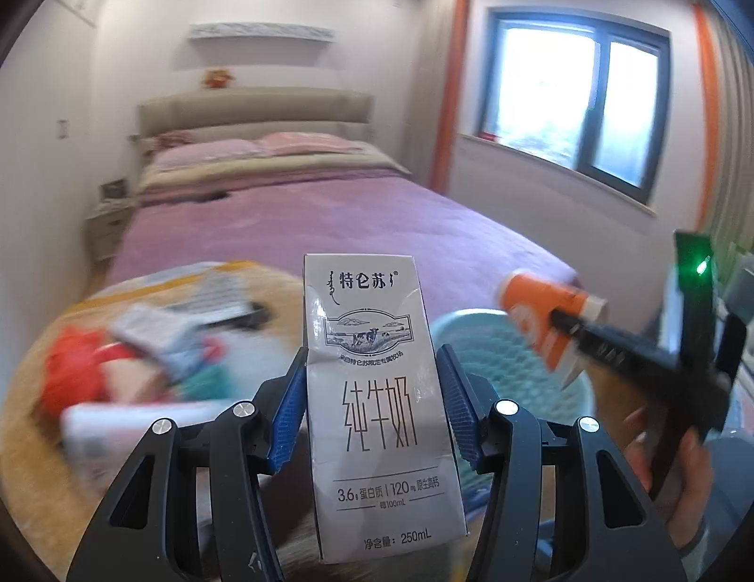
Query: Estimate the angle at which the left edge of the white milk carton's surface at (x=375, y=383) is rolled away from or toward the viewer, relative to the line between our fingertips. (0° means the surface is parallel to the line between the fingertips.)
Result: 5° toward
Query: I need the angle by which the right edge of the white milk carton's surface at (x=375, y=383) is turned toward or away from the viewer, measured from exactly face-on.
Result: 6° away
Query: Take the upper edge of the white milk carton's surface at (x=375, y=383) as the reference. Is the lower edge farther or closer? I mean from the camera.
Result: closer
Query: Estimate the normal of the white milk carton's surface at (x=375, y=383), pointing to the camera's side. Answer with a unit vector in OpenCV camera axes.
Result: [0.11, -0.53, -0.84]
